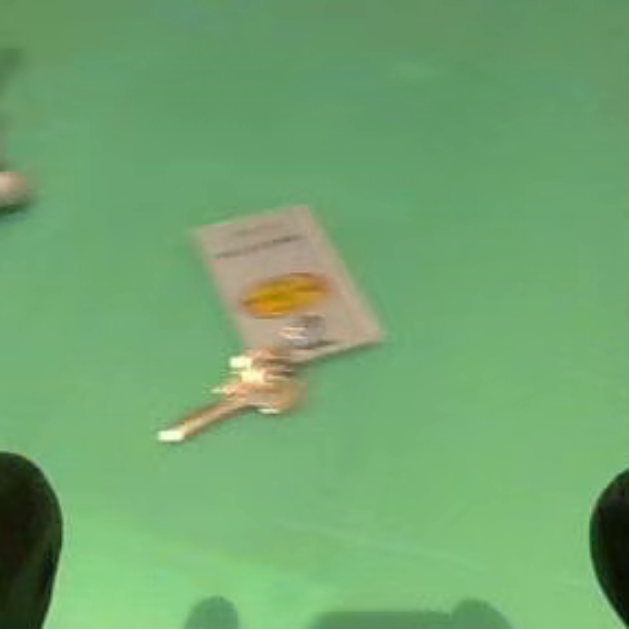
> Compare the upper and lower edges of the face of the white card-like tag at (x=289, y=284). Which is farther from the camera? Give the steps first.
Normal (right, down, forward): x=0.05, y=-0.66, z=-0.75
Result: upper
